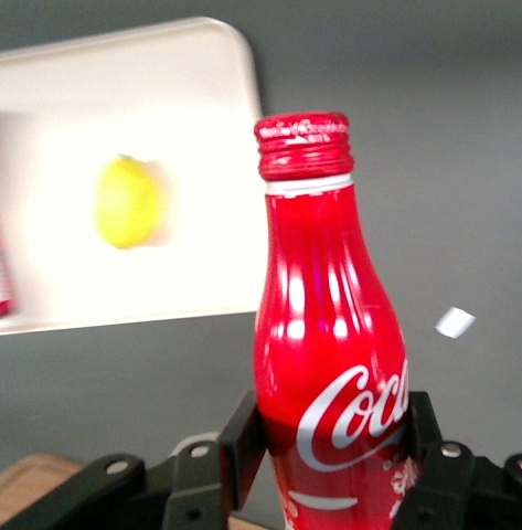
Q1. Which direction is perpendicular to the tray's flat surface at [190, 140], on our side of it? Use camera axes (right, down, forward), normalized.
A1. (-0.30, 0.18, -0.94)

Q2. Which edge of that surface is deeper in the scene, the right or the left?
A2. Left

